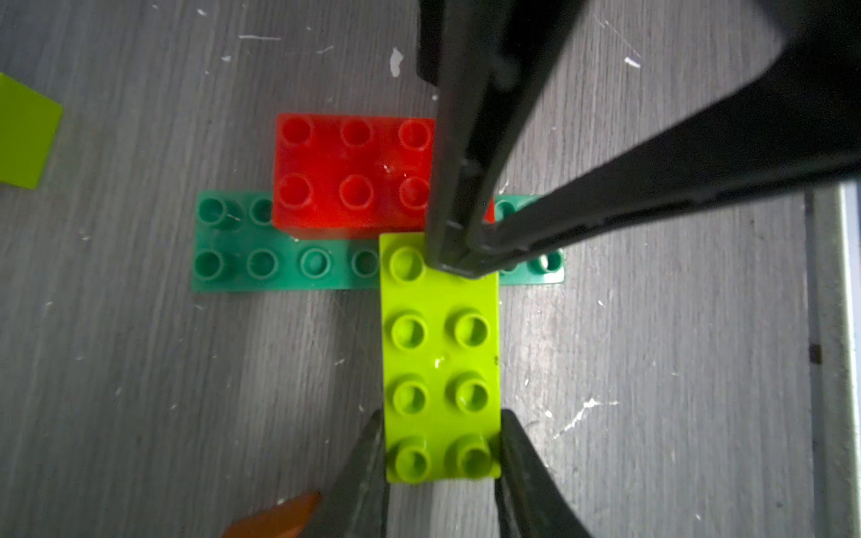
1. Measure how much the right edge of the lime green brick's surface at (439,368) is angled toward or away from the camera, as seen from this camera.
away by 4°
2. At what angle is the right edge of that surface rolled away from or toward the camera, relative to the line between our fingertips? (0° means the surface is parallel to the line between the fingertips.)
away by 4°
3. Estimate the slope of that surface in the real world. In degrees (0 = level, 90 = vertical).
4°
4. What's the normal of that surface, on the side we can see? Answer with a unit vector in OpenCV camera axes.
x=0.04, y=-0.04, z=-1.00
